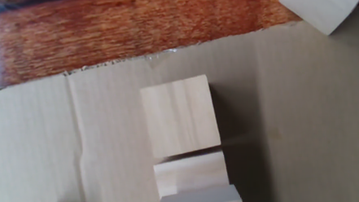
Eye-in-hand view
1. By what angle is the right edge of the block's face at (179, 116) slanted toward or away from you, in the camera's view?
5 degrees toward
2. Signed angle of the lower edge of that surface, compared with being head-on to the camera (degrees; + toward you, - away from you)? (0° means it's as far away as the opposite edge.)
1
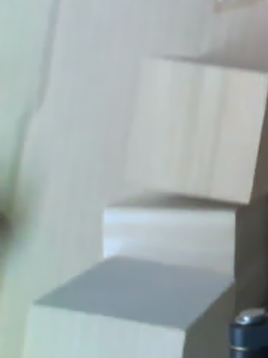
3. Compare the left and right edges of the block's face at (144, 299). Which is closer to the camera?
Left
